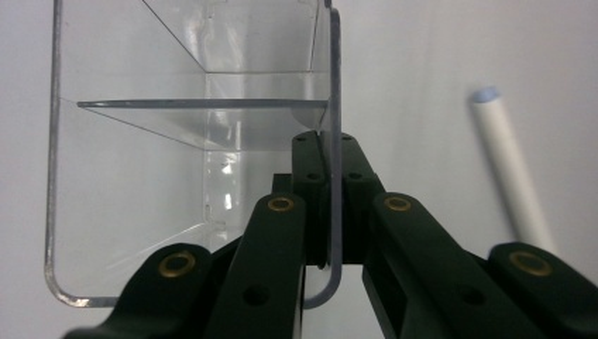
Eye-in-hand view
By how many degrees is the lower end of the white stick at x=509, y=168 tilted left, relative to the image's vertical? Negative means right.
-19
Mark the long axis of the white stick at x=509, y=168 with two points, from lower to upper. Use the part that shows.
x=539, y=253 and x=482, y=89
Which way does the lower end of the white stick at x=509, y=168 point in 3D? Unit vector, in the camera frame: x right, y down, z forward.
(0.29, 0.96, -0.07)
